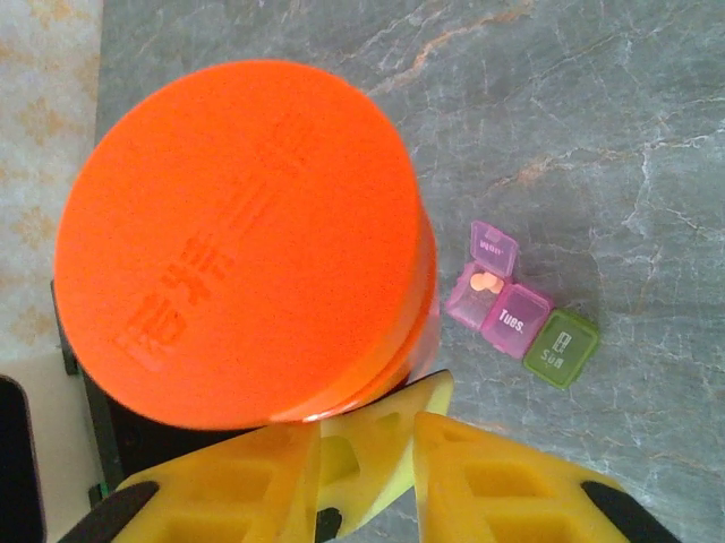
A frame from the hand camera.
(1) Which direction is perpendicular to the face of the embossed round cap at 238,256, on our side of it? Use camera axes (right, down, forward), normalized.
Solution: (-0.12, -0.25, -0.96)
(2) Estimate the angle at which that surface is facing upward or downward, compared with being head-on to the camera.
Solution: 18° up
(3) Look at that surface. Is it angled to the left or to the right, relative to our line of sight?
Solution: left
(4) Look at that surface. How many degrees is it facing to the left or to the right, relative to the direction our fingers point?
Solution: 8° left
